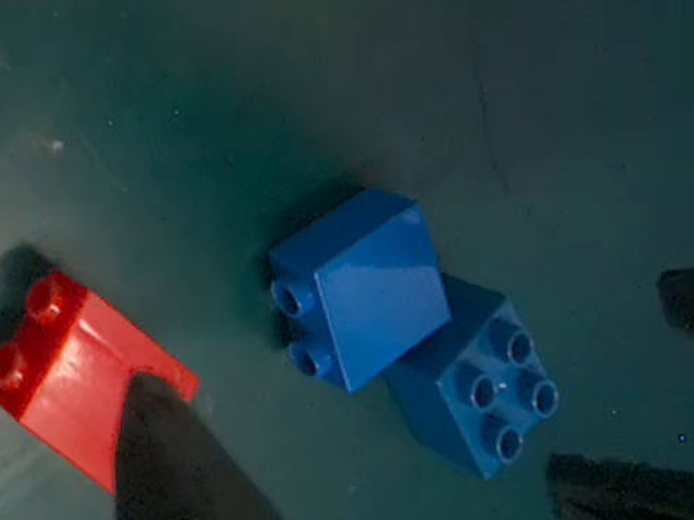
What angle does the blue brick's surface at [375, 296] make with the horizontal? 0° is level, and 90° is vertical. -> 1 degree
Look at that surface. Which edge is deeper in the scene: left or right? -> right
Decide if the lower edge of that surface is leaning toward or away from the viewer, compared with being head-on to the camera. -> away
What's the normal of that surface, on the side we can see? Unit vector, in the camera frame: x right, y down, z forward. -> (0.73, 0.25, -0.63)
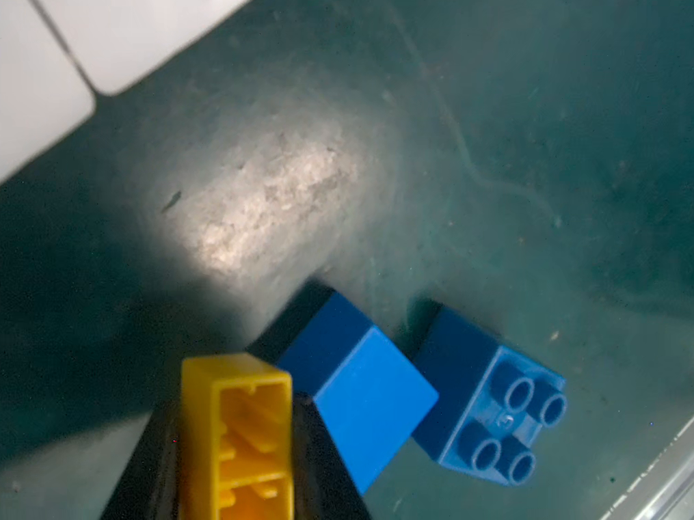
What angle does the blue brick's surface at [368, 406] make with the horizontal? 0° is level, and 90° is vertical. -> 2 degrees
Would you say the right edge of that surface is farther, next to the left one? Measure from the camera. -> yes
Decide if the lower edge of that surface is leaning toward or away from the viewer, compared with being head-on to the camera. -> away
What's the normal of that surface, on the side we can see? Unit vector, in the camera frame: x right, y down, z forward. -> (0.55, 0.38, -0.74)
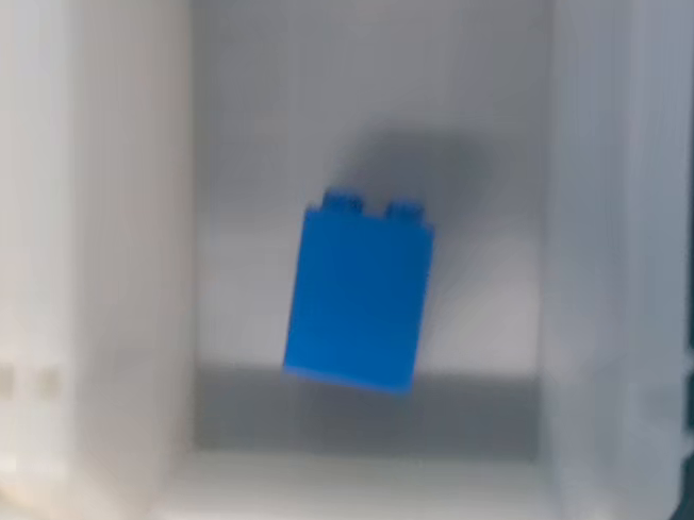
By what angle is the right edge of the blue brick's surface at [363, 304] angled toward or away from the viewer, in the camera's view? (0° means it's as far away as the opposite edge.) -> 3 degrees toward
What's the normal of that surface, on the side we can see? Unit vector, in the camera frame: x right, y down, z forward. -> (-0.07, -0.02, -1.00)
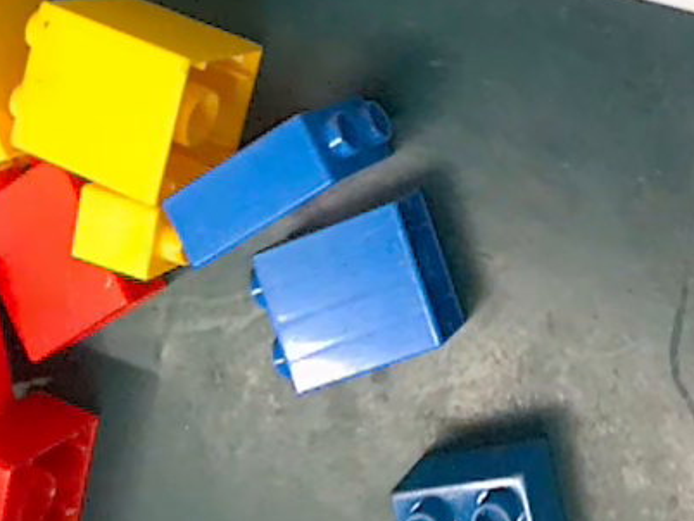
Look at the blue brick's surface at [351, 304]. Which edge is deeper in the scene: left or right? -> left
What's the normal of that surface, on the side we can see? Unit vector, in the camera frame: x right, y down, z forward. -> (-0.40, 0.25, -0.88)
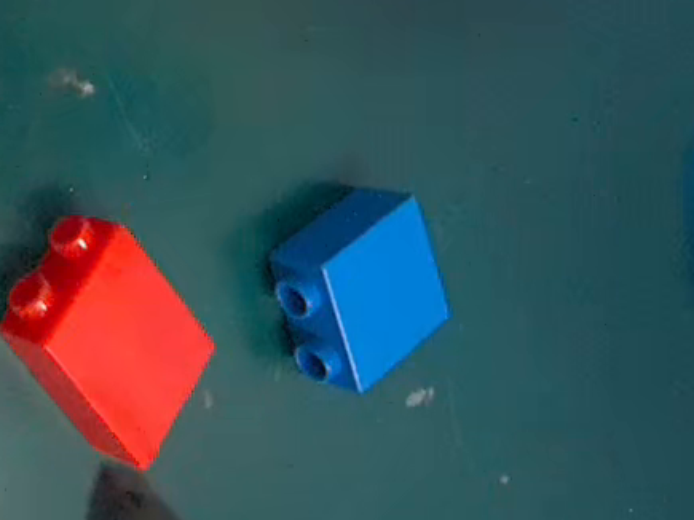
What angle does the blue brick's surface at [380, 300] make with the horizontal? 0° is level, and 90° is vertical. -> 1 degree
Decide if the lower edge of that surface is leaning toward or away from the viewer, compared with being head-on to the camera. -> away
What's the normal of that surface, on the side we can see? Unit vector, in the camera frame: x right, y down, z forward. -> (0.81, 0.13, -0.57)
